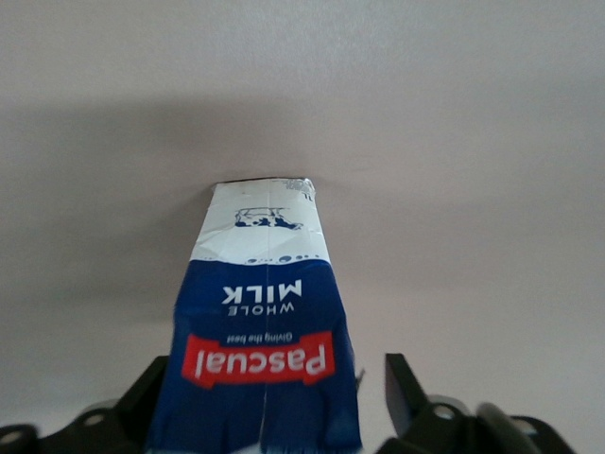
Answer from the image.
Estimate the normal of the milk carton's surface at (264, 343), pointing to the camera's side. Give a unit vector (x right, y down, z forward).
x=0.02, y=-0.85, z=-0.53
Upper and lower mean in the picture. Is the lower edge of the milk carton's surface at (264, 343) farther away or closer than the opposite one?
Closer.
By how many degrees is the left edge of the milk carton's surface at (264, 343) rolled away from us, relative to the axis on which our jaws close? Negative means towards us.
-2
